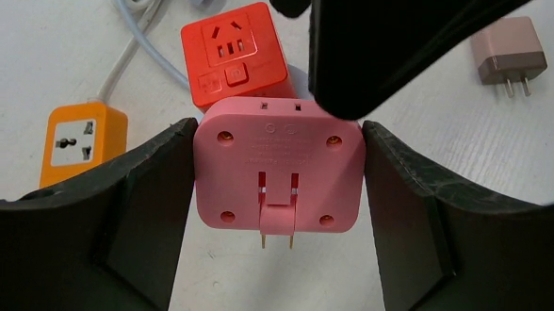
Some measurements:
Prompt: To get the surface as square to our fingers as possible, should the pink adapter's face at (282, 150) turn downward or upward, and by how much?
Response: Turn it 30° downward.

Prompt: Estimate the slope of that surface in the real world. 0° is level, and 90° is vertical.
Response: 41°.

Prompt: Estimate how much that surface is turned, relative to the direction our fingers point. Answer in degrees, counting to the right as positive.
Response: 0

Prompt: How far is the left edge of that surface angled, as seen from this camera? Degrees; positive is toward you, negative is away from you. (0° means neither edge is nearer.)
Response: -3

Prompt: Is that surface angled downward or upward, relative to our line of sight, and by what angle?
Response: 30° downward.

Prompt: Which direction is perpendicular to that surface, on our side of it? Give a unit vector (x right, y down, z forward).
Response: (-0.05, 0.52, -0.85)

